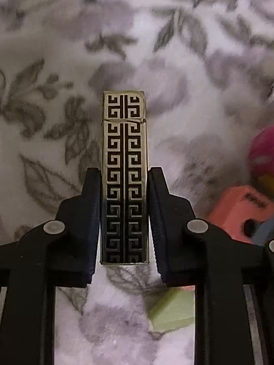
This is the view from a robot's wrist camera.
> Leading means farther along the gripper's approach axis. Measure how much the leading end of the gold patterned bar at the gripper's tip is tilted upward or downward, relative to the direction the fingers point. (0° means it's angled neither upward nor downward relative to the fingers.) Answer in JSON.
{"direction": "up", "degrees": 53}
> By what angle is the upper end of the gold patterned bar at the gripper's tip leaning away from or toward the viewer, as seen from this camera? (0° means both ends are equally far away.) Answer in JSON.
{"direction": "away", "degrees": 7}
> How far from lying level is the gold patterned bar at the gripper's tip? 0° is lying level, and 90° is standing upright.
1 degree
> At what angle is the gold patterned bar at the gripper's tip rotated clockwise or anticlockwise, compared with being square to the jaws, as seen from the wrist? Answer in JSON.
{"direction": "anticlockwise", "degrees": 1}
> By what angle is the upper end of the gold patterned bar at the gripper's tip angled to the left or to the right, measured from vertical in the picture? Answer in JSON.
{"direction": "left", "degrees": 1}
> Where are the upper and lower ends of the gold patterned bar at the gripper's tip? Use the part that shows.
(122, 90) and (126, 263)
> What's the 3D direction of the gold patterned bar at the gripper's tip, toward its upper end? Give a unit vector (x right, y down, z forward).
[-0.03, -0.99, 0.10]
